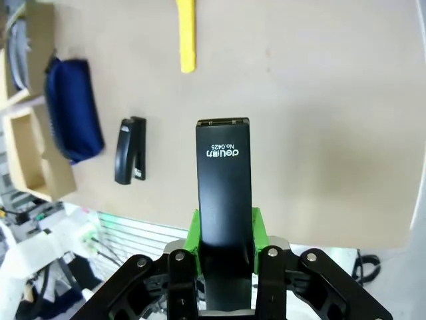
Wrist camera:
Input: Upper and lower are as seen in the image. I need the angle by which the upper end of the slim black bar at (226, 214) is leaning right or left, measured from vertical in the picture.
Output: Left by 1 degree.
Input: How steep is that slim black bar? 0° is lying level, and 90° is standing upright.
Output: 16 degrees.
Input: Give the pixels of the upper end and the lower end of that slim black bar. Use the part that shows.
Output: (224, 118) and (227, 310)
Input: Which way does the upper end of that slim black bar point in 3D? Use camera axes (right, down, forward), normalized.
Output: x=-0.03, y=-1.00, z=0.00
